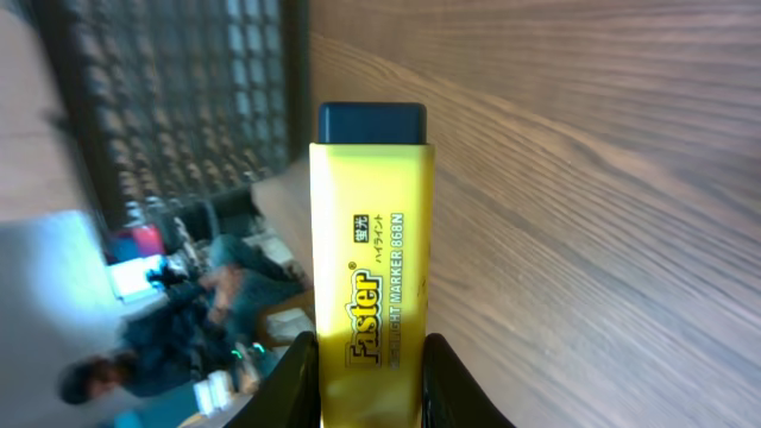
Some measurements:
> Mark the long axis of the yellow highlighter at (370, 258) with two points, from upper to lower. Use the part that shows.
(368, 103) and (372, 427)
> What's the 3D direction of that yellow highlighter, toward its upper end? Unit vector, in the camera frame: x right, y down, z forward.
x=-0.01, y=-0.99, z=-0.17
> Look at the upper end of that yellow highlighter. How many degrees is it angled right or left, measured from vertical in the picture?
1° left
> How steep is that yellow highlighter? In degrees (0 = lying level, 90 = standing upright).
8°
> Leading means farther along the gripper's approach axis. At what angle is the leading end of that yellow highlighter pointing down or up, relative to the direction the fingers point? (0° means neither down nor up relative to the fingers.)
75° up
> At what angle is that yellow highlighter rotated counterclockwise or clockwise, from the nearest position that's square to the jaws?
1° counterclockwise
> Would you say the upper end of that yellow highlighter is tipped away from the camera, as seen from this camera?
No
